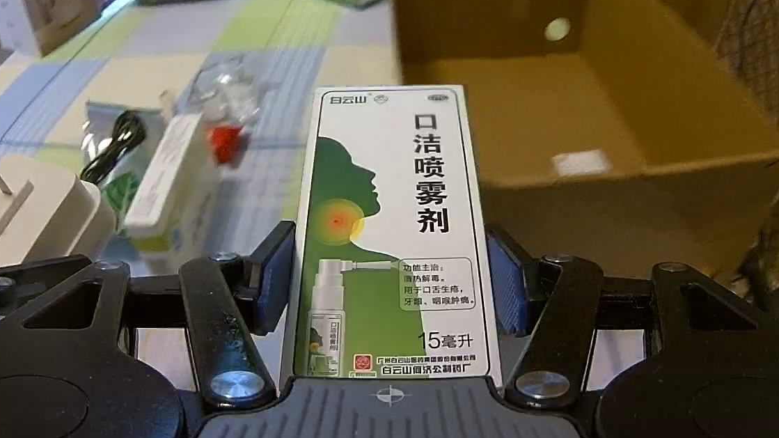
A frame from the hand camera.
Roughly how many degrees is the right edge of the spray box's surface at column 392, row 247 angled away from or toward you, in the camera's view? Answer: 1 deg toward.
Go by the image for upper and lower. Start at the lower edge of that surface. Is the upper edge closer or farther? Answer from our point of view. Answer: Farther.
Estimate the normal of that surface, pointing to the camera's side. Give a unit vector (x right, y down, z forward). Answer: [-0.01, -0.56, -0.83]
